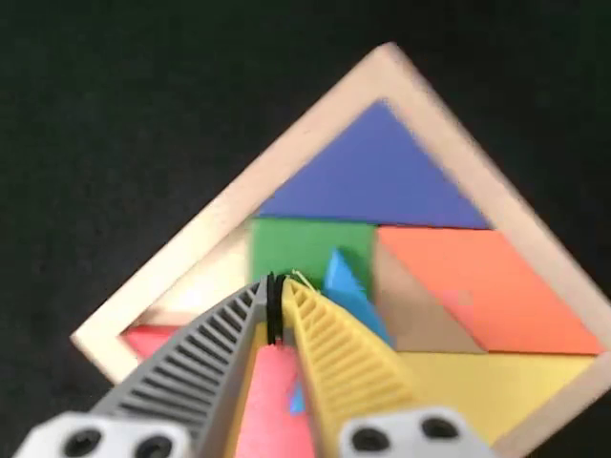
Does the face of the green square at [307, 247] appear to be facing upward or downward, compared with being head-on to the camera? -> Down.
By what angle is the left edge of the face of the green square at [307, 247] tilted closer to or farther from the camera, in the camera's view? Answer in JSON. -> {"direction": "farther", "degrees": 2}
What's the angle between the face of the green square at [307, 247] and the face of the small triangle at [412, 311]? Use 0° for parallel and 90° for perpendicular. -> 1°.
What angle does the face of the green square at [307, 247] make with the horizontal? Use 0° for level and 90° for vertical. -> 1°.
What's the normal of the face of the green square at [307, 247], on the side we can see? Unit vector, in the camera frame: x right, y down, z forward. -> [-0.04, 0.10, -0.99]
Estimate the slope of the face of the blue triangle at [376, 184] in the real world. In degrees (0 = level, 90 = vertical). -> 1°.
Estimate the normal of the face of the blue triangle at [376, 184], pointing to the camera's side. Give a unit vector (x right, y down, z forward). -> [-0.02, 0.09, -1.00]
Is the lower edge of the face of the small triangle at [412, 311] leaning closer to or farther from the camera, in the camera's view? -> Farther.
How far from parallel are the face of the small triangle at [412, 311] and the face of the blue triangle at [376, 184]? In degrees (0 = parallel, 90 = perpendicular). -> 1°.
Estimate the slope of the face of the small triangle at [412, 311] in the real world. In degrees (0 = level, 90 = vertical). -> 1°.
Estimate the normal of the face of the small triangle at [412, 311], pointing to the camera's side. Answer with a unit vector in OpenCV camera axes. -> [-0.03, 0.11, -0.99]
